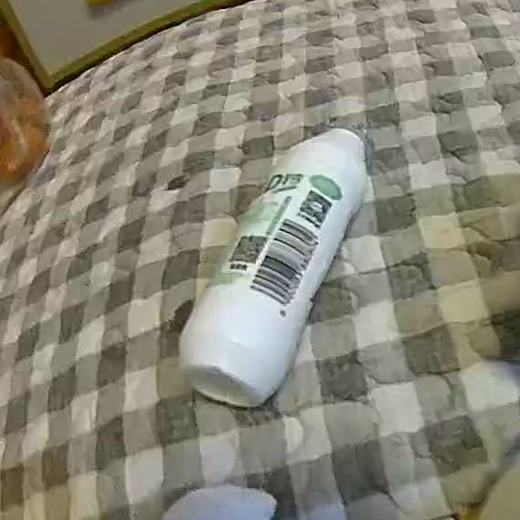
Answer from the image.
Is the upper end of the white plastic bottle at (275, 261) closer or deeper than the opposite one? Deeper
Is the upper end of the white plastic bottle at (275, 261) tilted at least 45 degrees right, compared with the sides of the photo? No
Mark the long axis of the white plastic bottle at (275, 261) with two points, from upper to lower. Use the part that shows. (348, 130) and (217, 400)
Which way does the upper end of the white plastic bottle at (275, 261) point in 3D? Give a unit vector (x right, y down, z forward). x=0.38, y=-0.79, z=0.48
